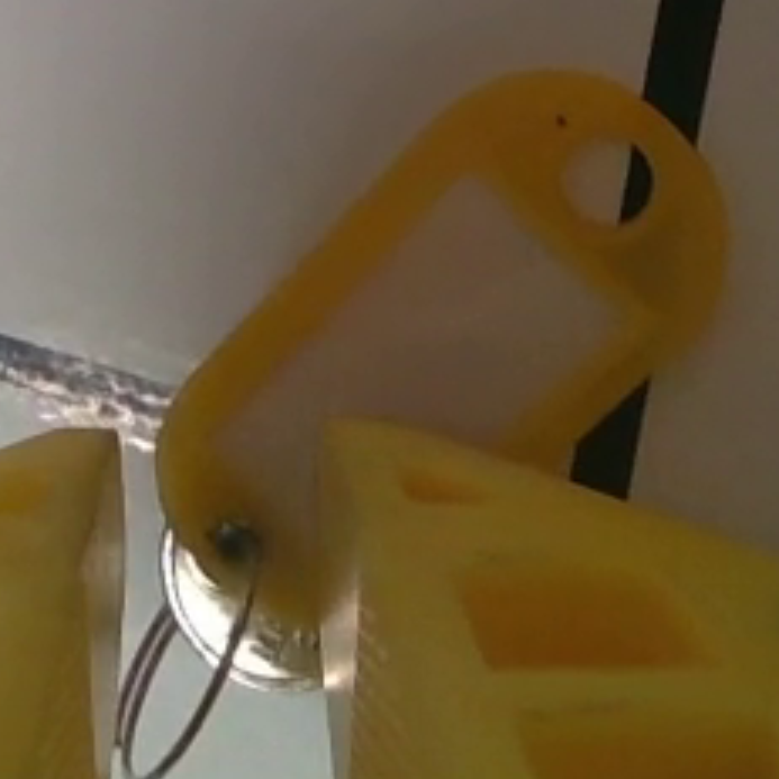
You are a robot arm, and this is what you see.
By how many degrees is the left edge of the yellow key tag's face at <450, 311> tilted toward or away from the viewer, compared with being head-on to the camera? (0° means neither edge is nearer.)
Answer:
12 degrees away from the viewer
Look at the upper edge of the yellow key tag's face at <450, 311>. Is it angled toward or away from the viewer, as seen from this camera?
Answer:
toward the viewer
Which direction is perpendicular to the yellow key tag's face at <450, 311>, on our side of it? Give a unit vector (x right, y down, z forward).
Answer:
(-0.24, 0.34, -0.91)
